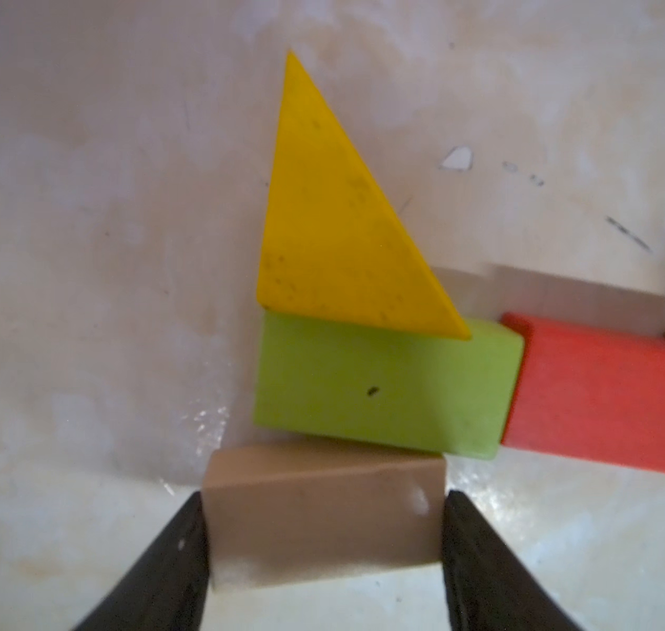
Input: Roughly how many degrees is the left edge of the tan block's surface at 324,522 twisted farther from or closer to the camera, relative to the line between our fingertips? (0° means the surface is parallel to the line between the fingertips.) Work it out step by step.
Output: Normal (right, down, forward): (0.07, 0.18, -0.98)
Line between the fingertips: (1.00, 0.00, 0.02)
Result: 3 degrees closer to the camera
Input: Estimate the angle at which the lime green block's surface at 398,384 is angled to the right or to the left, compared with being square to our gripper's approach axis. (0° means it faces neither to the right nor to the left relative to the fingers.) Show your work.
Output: Normal (right, down, forward): (-0.01, 0.22, -0.98)
Fingers: (-0.02, -0.46, 0.89)
Result: 2 degrees to the left
